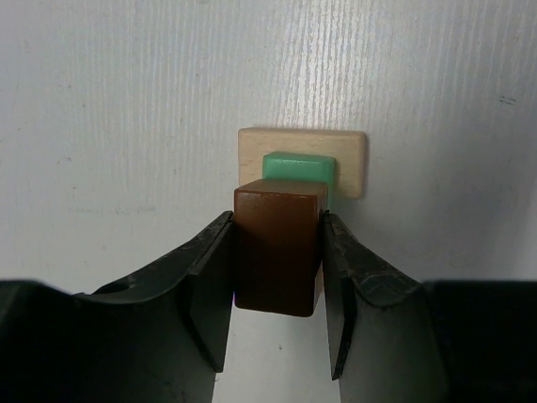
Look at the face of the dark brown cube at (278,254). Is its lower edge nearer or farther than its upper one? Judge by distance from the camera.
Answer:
Farther
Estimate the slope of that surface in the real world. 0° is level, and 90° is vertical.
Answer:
7°
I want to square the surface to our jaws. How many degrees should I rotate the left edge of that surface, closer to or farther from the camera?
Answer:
Turn it closer to the camera by 8°
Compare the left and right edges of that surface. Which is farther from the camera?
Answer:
Left
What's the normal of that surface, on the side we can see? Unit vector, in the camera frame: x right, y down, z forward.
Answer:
[-0.22, 0.16, -0.96]
